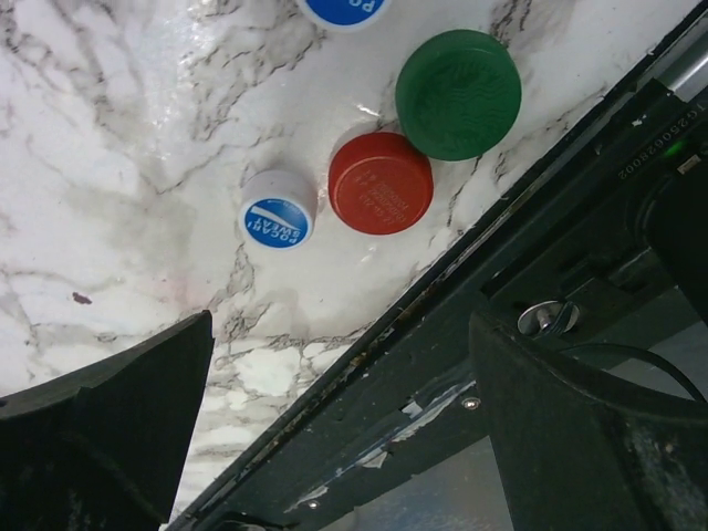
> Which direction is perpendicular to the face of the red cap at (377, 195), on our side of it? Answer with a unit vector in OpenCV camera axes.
x=0.01, y=0.69, z=-0.72
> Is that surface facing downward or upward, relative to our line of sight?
Down.
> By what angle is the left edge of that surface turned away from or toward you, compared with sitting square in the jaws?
1 deg toward.
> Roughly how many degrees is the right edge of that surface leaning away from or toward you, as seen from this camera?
4 deg away.
